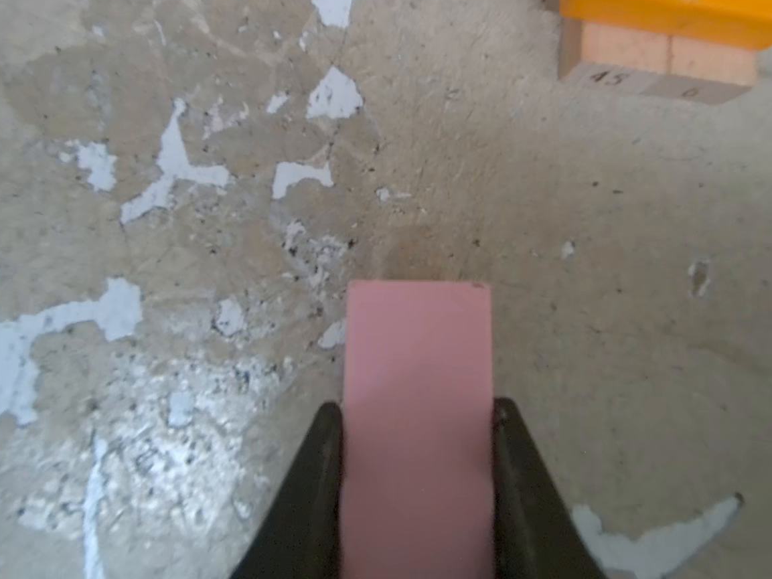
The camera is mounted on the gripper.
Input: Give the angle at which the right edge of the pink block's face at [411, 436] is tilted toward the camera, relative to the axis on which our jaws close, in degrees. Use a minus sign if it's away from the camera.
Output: -2
